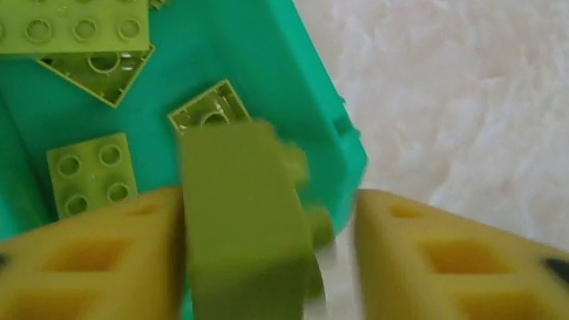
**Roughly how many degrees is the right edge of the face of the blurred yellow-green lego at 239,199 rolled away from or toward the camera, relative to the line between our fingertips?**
2° away

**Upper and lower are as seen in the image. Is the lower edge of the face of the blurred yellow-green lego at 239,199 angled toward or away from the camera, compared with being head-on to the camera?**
toward

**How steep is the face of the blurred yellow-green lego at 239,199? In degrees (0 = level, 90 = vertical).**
48°

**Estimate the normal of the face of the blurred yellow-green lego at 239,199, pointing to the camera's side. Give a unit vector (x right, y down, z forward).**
x=0.05, y=-0.64, z=-0.77

